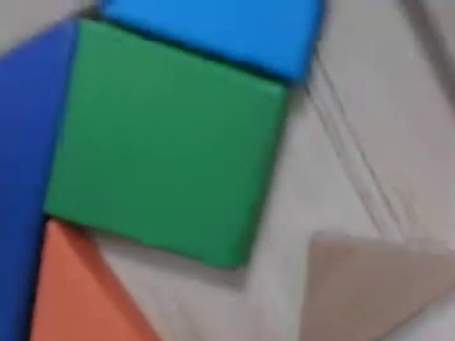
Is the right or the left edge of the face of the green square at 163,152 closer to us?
the right edge
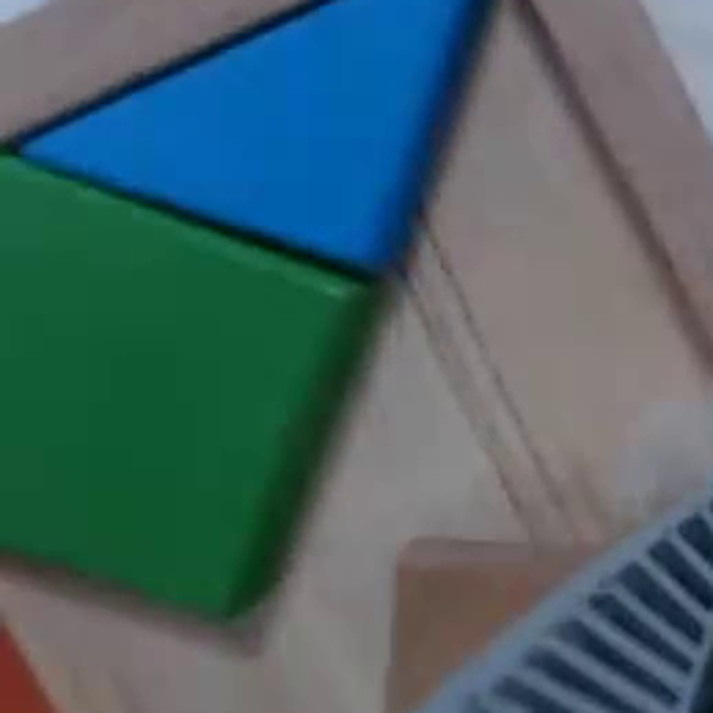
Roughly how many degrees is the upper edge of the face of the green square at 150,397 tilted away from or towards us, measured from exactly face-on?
towards us by 8 deg
